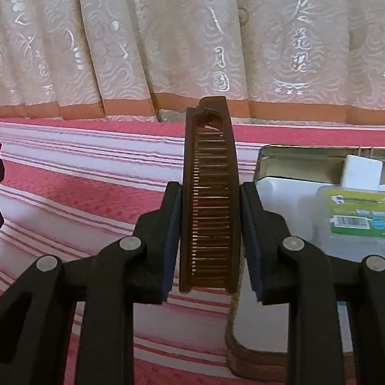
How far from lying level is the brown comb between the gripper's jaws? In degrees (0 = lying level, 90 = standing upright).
25 degrees
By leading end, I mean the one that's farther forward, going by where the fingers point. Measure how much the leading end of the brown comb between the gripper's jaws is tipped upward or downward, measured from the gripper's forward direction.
35 degrees up
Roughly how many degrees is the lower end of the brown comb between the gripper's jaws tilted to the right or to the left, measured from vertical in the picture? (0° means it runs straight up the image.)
0 degrees
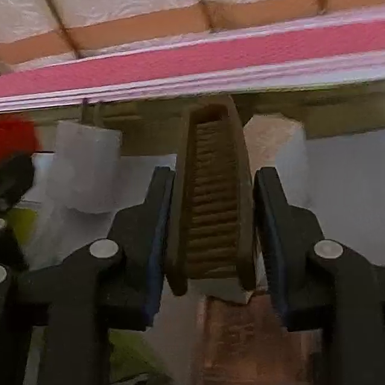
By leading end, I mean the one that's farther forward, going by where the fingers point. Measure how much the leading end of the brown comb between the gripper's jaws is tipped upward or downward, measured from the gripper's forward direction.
21 degrees up
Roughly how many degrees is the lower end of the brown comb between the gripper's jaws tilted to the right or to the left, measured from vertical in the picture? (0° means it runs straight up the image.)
1 degree right
